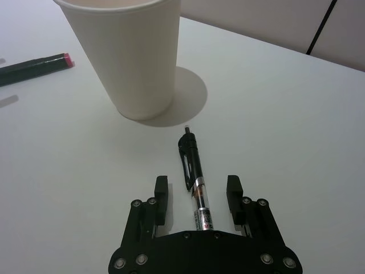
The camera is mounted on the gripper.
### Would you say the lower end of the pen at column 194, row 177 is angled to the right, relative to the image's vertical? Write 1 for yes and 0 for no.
1

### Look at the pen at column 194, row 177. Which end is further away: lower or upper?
Upper

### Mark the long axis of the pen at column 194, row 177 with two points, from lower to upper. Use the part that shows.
column 206, row 230 and column 183, row 127

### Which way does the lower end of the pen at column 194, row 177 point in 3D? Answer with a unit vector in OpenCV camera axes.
x=0.17, y=0.78, z=-0.60

